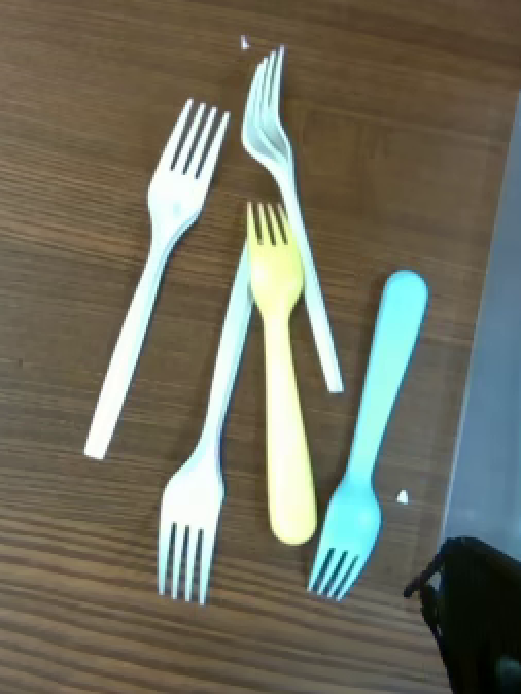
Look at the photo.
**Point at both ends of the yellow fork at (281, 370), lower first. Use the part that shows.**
(292, 544) and (269, 202)

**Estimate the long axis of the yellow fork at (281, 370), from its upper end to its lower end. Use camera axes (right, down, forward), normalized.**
(0.06, 0.99, -0.10)

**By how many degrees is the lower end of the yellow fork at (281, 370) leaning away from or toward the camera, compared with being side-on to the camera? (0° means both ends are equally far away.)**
4° toward the camera

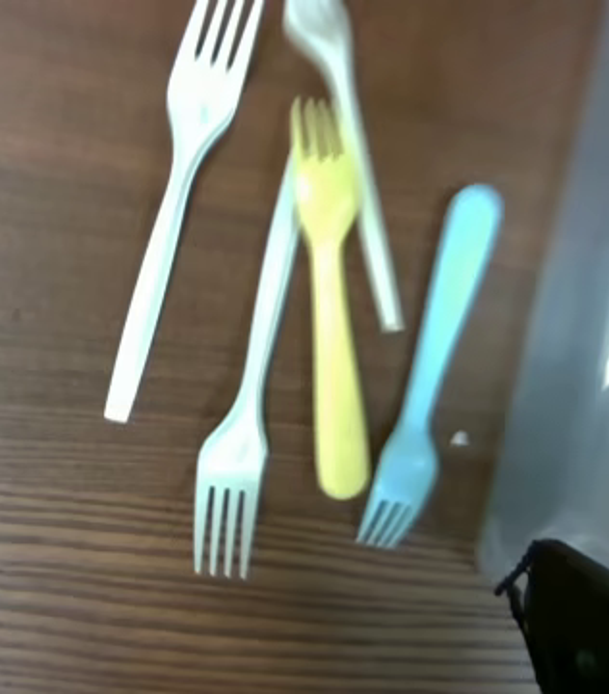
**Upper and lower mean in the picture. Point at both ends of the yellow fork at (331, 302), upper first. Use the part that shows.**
(317, 98) and (344, 498)

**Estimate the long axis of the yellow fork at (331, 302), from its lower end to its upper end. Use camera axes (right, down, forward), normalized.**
(-0.07, -0.99, -0.09)

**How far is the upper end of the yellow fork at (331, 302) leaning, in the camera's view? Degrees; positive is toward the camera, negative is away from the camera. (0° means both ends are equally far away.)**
1

